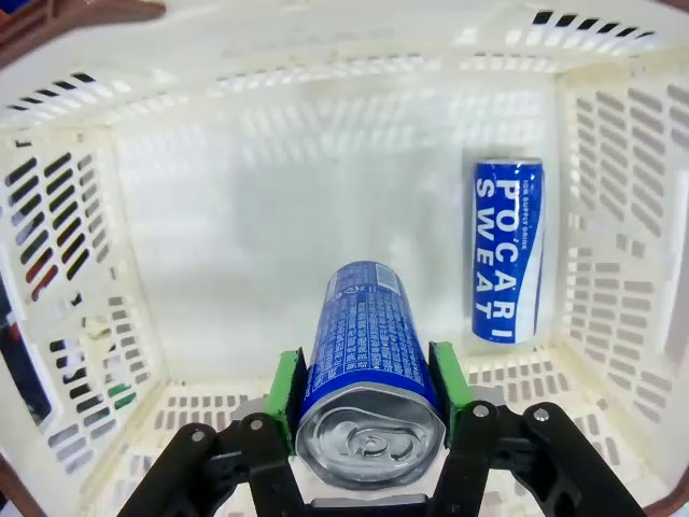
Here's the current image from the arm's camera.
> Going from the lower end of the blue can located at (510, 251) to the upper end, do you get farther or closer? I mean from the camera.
Closer.
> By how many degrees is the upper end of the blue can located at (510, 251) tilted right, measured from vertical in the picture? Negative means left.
3
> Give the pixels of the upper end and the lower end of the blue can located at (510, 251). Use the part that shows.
(511, 159) and (503, 343)
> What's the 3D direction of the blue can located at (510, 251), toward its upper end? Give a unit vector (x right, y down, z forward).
[-0.06, -0.97, -0.25]
